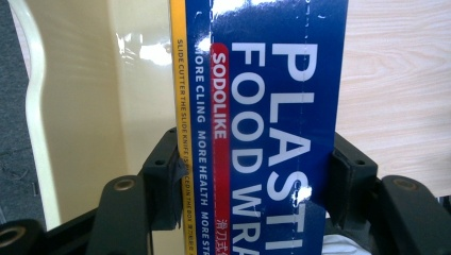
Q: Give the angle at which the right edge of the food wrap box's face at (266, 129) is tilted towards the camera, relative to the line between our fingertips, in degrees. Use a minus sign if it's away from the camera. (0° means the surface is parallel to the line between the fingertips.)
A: -4
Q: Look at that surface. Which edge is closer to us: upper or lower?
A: the upper edge
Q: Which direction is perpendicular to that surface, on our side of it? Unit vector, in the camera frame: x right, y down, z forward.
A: x=0.06, y=0.20, z=-0.98
